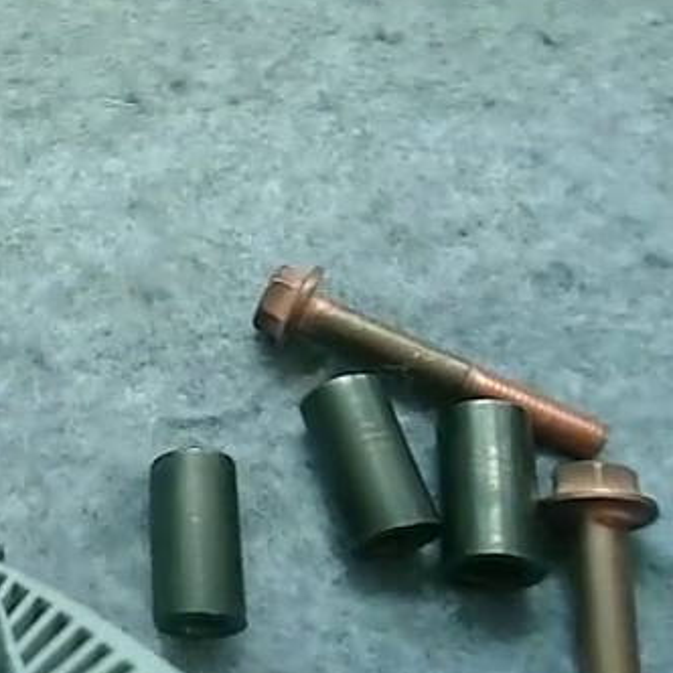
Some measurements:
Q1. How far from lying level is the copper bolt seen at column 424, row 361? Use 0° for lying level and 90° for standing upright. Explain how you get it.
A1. Ends: left column 263, row 292; right column 607, row 439
Axis, right to left (right, down, forward): (-0.90, -0.42, -0.03)
Up: (0.18, -0.56, -0.81)
Result: 6°

